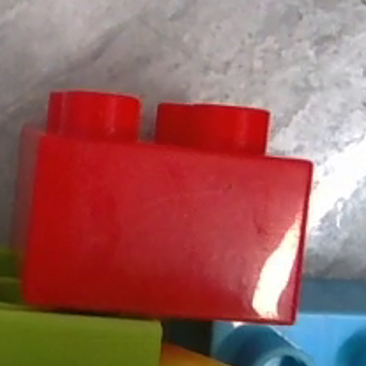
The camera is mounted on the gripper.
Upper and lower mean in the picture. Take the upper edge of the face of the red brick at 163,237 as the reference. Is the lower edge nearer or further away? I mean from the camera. further away
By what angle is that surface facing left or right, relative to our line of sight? 17 degrees right
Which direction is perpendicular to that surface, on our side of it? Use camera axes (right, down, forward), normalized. x=0.32, y=0.11, z=-0.94
